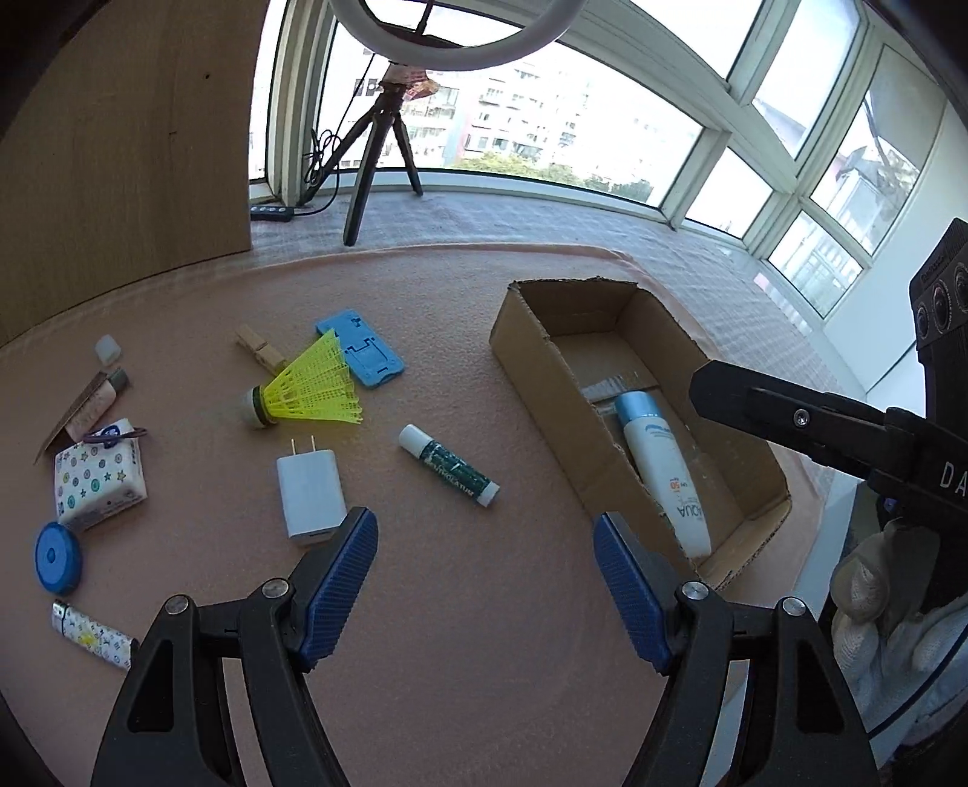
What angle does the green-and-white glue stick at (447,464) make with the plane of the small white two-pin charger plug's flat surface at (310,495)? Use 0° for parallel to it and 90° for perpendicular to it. 2 deg
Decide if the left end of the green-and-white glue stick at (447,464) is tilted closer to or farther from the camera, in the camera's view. farther
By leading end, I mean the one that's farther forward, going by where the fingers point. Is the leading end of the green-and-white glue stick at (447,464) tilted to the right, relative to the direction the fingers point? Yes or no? no
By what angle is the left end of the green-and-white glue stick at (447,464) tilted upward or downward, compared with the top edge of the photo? up by 35 deg
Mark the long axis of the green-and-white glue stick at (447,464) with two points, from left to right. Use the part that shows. (401,431) and (494,497)
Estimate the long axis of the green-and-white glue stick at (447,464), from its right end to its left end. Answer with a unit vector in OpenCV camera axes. x=-0.82, y=-0.54, z=0.18
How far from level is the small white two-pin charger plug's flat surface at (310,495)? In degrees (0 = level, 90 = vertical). 1 deg
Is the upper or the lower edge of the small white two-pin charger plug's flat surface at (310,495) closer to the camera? lower
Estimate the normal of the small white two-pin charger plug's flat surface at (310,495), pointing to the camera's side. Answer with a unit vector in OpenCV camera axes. x=0.28, y=-0.60, z=-0.75
